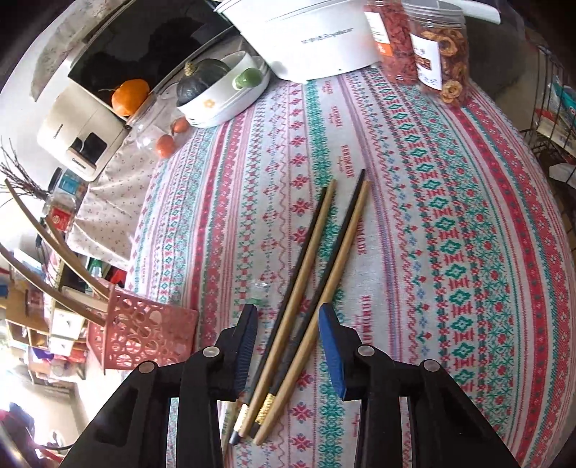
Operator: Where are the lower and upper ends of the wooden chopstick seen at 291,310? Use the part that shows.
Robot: 242,437 and 335,179
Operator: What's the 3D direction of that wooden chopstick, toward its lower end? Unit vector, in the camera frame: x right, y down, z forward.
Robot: [-0.34, 0.90, -0.28]
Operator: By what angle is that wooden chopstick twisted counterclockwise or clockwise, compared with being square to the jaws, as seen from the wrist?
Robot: CW by 22°
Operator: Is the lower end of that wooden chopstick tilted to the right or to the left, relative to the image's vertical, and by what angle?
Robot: left by 20°
